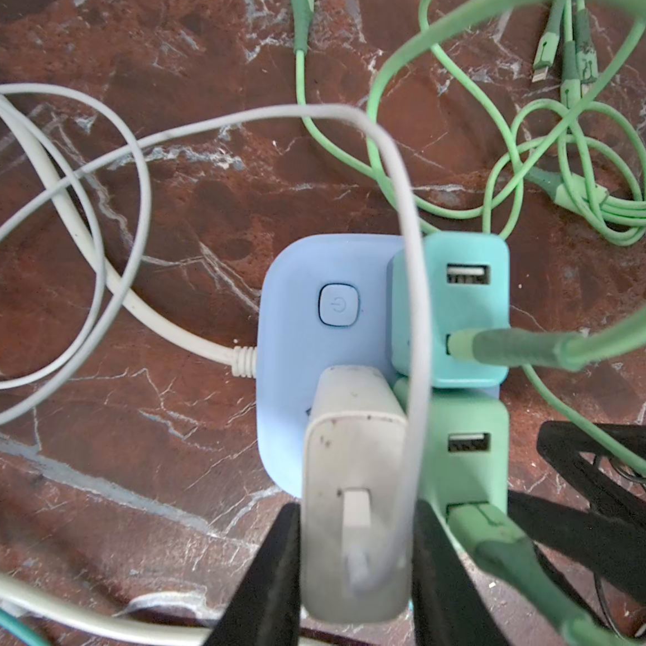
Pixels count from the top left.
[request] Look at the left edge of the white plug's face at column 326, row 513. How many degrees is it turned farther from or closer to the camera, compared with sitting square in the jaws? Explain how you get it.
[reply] Normal (right, down, forward): (0.03, -0.12, -0.99)
Line between the fingertips: (1.00, 0.00, -0.08)
Result: 6° closer to the camera
